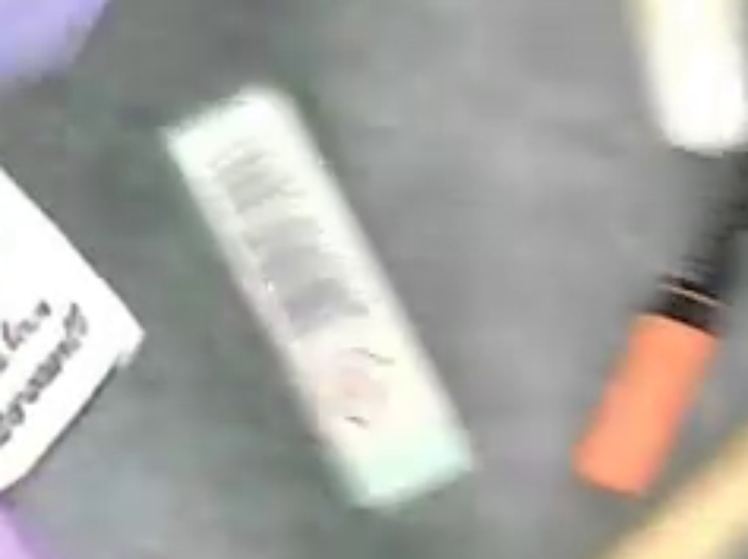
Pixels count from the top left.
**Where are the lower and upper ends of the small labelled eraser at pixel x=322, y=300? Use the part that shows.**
x=428, y=494 and x=215, y=102

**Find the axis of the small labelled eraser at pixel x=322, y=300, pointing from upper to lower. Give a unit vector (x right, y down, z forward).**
(0.48, 0.88, 0.04)

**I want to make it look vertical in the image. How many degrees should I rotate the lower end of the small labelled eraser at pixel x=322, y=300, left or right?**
Turn it left by 28°.

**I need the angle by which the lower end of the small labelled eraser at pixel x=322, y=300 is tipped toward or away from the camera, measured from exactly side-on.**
Away by 2°.

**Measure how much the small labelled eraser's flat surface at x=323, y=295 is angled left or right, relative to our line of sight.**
Right by 10°.

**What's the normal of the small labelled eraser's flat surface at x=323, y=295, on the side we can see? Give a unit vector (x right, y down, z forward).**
(0.21, -0.06, -0.98)

